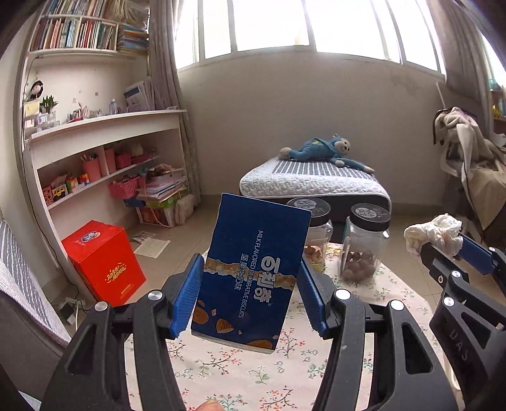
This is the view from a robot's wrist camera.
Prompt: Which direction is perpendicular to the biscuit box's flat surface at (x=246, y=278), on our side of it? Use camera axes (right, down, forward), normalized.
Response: x=-0.05, y=-0.19, z=-0.98

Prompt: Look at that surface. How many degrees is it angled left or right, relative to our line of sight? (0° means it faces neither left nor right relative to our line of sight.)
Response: 5° left

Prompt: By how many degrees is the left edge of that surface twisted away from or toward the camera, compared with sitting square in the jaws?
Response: 5° away

